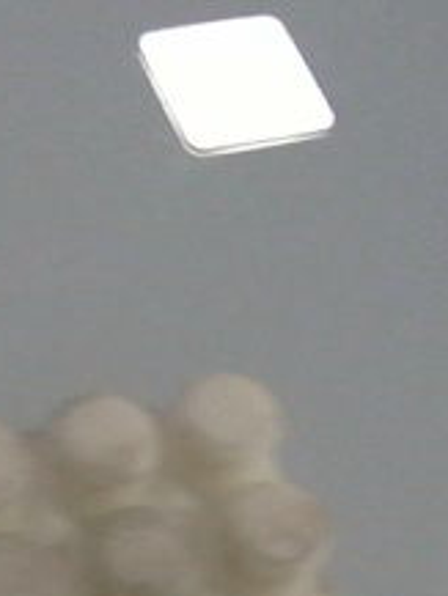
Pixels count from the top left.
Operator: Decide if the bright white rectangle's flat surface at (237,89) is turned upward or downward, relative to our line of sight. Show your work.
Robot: Normal (right, down, forward): (0.23, -0.69, -0.69)
Result: up
